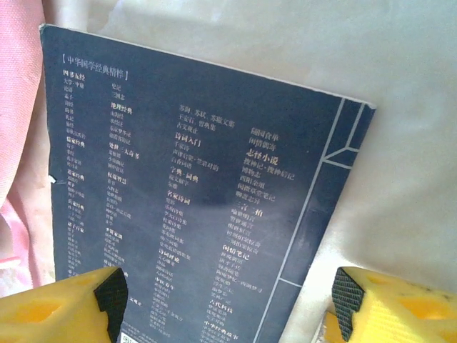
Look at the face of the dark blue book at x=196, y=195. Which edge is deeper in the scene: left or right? left
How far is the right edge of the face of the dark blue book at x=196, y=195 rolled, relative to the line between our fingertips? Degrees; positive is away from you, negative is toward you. -23
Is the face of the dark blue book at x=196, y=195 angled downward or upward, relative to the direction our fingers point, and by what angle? up by 8 degrees
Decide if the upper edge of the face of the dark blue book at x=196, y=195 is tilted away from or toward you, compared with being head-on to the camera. toward
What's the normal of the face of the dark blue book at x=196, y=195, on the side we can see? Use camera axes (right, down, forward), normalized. (-0.40, 0.27, -0.88)
